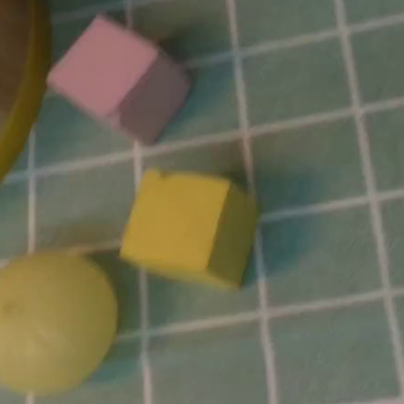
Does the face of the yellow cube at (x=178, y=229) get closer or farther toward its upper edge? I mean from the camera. farther
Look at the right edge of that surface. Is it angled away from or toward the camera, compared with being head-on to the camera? toward the camera
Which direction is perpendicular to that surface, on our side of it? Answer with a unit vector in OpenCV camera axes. (-0.39, -0.30, -0.87)
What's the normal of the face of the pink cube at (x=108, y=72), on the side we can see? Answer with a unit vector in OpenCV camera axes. (-0.37, -0.34, -0.86)
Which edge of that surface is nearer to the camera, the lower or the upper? the lower edge
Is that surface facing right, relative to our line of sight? no
